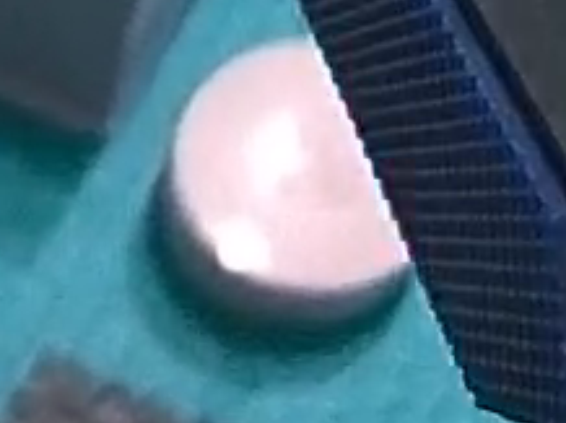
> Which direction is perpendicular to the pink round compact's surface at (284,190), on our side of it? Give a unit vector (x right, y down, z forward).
(0.18, -0.39, -0.90)
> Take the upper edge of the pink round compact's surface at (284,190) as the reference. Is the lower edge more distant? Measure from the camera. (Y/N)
N
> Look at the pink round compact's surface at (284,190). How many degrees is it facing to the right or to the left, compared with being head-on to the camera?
Right by 11 degrees
